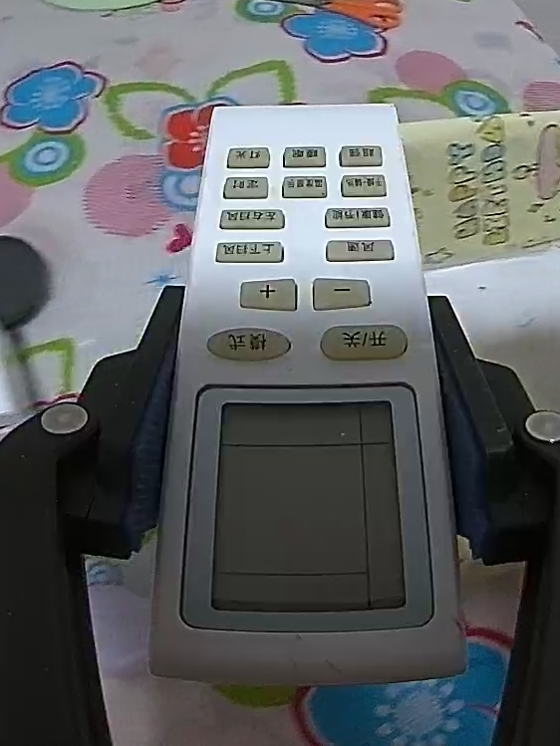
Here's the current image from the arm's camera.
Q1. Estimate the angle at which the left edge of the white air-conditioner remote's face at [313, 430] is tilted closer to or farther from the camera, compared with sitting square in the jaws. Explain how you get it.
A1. Normal (right, down, forward): [-0.04, -0.43, -0.90]
Line between the fingertips: [1.00, 0.01, -0.02]
Result: 1 degree farther from the camera.

